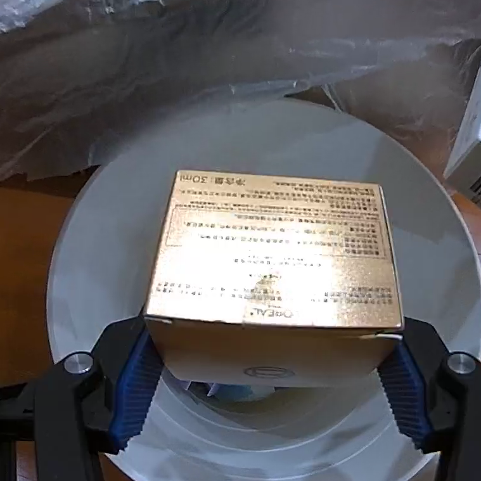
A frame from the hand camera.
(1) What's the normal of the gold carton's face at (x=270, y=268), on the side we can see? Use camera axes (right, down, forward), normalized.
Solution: (0.04, -0.53, -0.85)
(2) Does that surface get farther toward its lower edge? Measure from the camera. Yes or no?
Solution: No.
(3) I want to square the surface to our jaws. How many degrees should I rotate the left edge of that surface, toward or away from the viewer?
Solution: Turn it away from the viewer by 4°.
